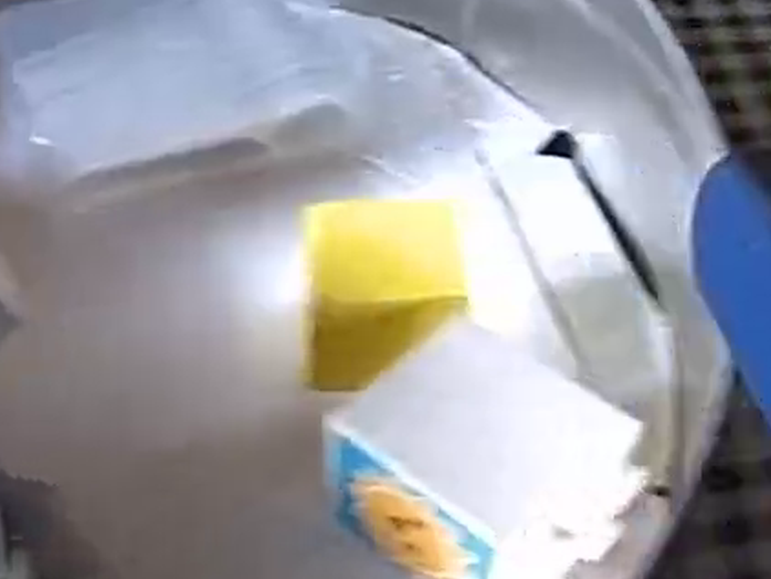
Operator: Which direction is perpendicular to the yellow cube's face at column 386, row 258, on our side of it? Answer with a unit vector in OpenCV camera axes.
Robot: (0.02, -0.63, -0.78)
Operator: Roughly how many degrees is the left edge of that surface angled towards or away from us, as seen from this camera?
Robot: Towards by 1 degree
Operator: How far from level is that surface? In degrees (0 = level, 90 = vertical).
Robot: 2 degrees
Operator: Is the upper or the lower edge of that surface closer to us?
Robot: Lower
